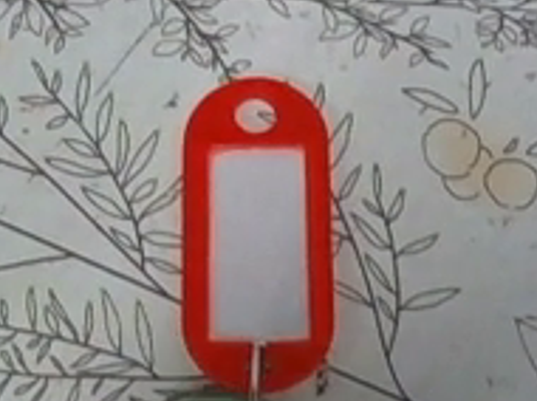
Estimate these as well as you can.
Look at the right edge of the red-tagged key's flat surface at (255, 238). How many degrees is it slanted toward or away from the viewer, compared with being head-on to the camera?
1 degree toward
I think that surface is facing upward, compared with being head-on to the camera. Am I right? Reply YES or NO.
YES
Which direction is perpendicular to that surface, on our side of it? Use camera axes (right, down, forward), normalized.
[-0.01, -0.34, -0.94]
